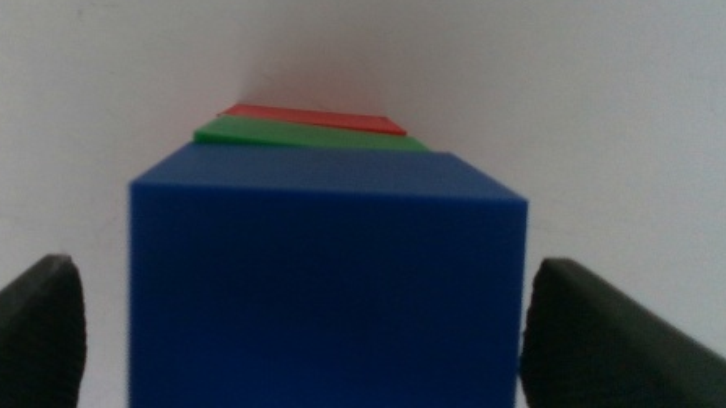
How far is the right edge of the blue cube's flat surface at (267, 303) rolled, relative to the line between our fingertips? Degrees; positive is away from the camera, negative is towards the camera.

-2

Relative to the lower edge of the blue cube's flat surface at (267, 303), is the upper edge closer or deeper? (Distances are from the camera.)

closer

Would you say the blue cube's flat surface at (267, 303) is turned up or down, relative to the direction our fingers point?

up

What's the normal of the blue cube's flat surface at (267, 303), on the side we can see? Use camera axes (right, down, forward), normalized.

(0.10, 0.18, -0.98)

